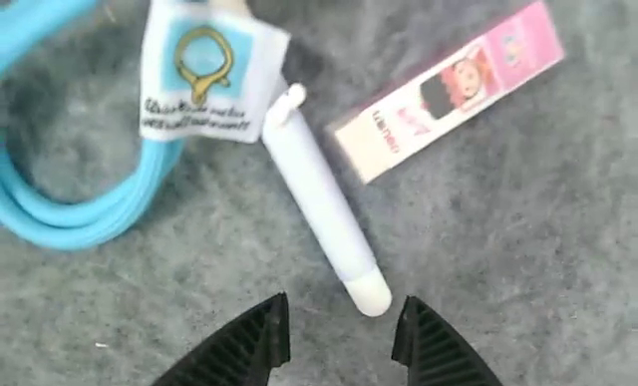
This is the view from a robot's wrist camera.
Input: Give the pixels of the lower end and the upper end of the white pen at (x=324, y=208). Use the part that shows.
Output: (x=379, y=315) and (x=267, y=97)
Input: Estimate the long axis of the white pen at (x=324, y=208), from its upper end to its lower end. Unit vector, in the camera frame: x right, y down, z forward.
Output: x=0.45, y=0.87, z=0.19
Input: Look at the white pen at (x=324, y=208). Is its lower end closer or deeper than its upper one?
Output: Deeper
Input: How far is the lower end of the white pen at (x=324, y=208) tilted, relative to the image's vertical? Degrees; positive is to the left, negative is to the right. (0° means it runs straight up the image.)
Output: -27
